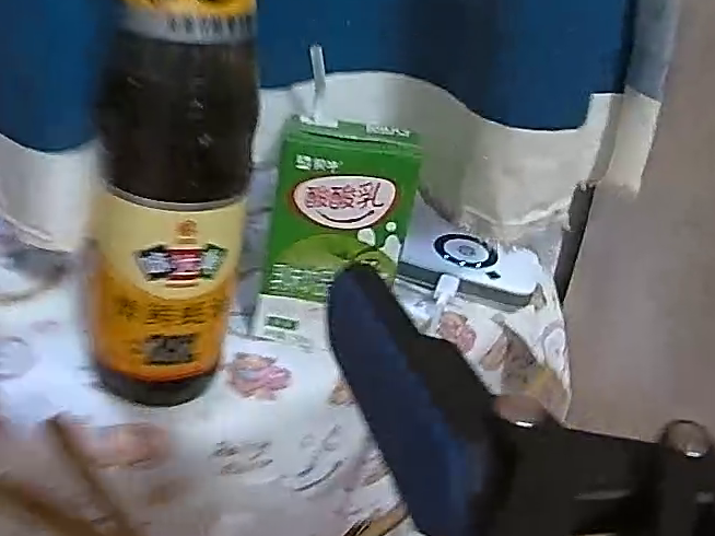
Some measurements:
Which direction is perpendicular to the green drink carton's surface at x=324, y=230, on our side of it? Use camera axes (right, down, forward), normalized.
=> (0.02, 0.48, -0.88)
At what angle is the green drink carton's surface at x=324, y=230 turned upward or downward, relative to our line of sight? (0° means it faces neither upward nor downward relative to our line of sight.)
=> down by 26 degrees
